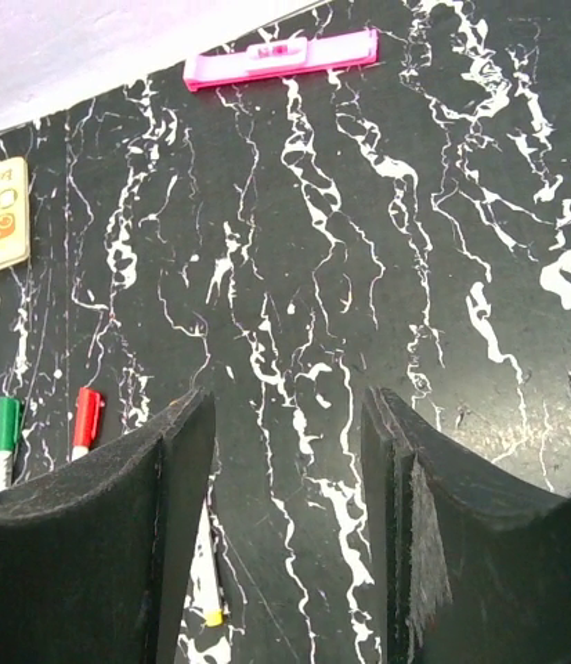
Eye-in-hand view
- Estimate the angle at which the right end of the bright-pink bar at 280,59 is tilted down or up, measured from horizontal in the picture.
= Up by 9°
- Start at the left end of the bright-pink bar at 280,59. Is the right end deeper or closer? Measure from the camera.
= Closer
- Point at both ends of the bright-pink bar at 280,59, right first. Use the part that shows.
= 377,44 and 183,76
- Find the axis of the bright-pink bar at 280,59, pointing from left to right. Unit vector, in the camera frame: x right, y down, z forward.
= (0.95, -0.03, -0.30)
